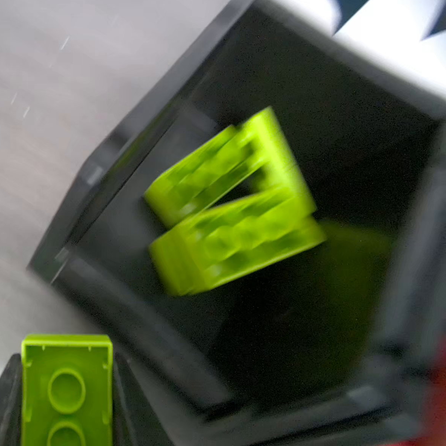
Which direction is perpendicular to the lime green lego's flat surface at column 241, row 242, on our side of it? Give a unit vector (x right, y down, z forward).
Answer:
x=0.54, y=-0.29, z=-0.79
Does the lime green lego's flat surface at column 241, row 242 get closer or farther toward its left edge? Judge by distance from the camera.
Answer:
Closer
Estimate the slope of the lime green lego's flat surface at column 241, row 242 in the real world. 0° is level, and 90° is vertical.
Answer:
1 degree
